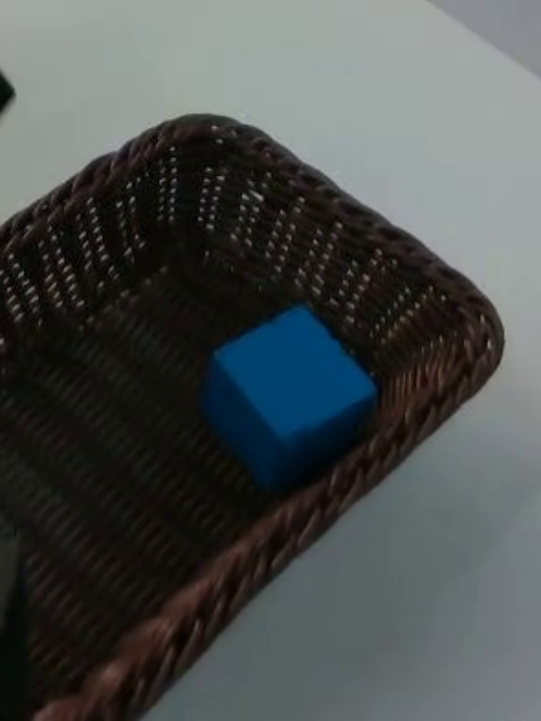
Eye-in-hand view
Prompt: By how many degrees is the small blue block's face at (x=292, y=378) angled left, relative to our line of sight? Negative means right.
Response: -11

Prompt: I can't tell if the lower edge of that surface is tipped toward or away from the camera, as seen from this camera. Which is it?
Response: Toward.

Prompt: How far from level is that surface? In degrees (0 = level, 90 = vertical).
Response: 2 deg.

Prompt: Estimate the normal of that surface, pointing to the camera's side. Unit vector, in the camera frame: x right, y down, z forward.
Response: x=0.15, y=-0.52, z=-0.84

